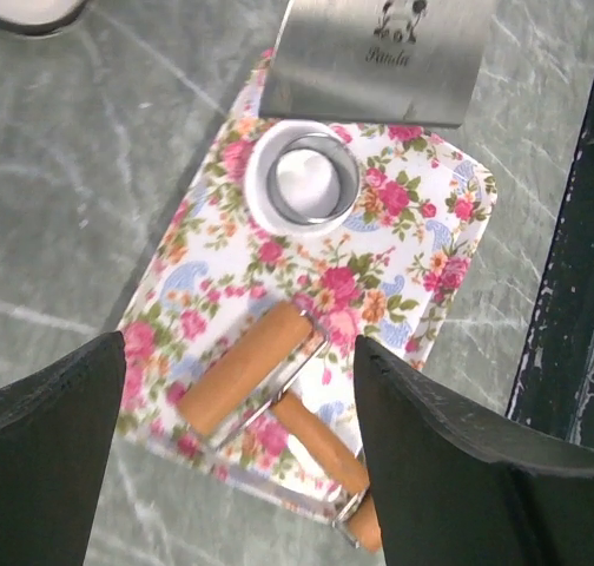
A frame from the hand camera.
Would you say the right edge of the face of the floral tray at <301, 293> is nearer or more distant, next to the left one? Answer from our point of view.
More distant
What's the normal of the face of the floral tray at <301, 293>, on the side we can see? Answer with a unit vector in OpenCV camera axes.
(0.28, -0.01, -0.96)
